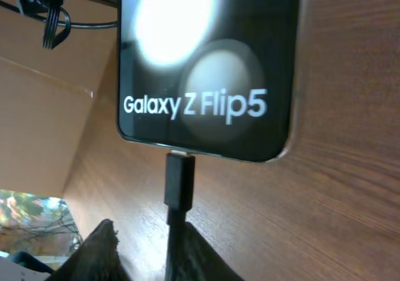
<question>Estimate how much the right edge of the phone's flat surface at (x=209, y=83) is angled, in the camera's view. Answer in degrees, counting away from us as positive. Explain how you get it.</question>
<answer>Normal (right, down, forward): [-0.61, 0.08, -0.79]
Result: -36</answer>
